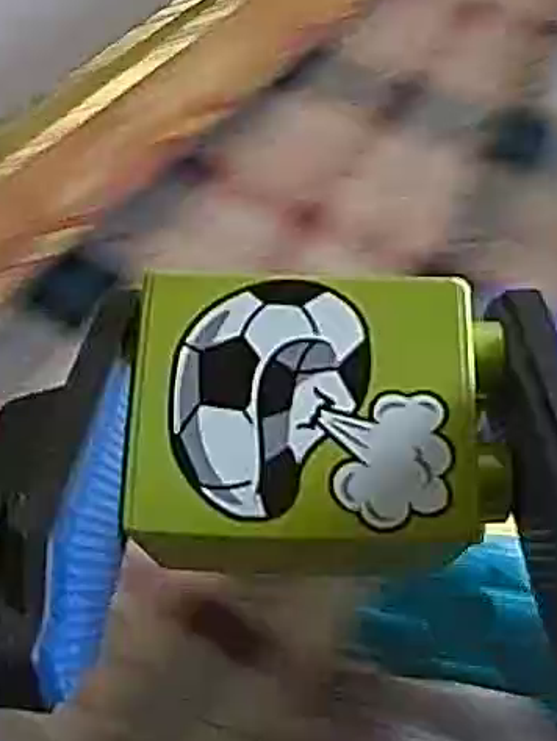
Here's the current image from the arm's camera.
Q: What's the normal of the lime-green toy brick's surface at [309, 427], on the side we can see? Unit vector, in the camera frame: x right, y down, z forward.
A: x=-0.03, y=-0.33, z=-0.94
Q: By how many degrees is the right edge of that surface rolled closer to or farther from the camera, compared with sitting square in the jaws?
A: 0 degrees
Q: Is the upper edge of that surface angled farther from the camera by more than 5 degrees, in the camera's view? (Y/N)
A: Y
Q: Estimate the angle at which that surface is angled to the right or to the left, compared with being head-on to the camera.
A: 0 degrees
